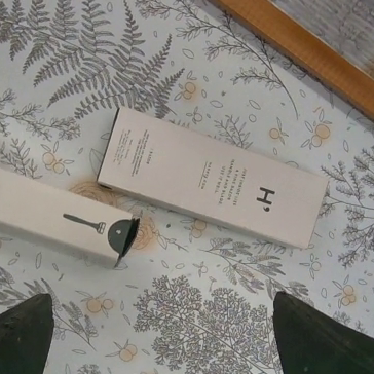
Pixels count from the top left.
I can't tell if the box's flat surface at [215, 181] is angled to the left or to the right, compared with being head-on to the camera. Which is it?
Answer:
Right
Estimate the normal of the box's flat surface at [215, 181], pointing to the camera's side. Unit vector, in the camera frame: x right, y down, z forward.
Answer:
[0.18, -0.10, -0.98]
